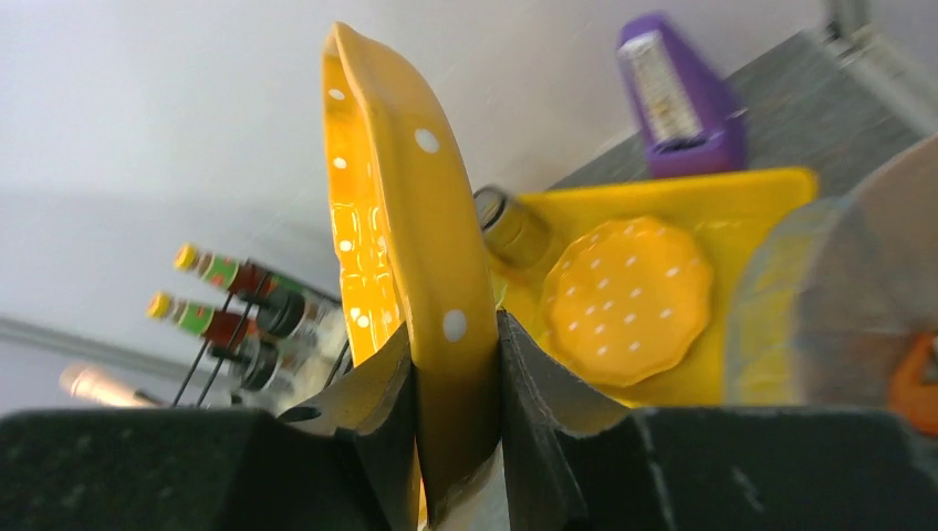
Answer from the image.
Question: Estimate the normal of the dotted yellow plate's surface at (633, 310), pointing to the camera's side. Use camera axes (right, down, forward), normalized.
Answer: [-0.61, -0.38, -0.69]

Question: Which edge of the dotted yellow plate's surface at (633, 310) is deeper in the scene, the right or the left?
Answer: the left edge

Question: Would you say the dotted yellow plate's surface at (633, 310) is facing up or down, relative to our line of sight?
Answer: up

